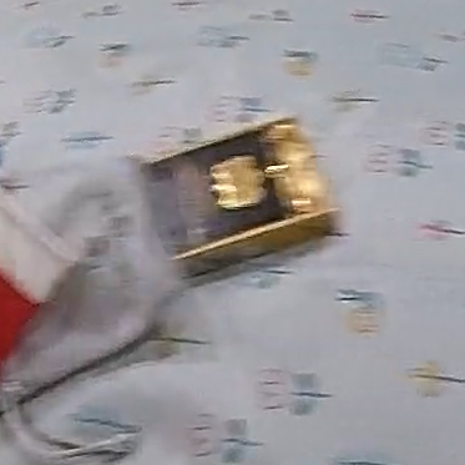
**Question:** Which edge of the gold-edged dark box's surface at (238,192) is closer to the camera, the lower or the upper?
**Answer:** Lower.

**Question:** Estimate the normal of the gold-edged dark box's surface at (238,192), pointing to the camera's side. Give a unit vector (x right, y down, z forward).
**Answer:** [-0.18, -0.57, -0.80]

